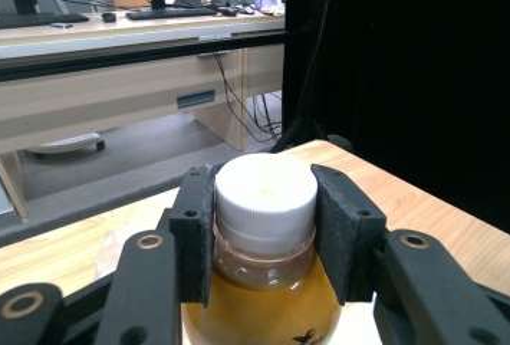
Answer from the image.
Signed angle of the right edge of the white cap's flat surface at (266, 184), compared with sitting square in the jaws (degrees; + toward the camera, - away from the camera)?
-1

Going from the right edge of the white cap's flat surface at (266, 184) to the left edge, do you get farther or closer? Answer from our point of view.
Closer.

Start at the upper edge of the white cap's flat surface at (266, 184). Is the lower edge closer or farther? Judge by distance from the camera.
Closer.

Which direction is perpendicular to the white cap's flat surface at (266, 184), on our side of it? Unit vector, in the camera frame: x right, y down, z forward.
(0.07, -0.81, -0.58)

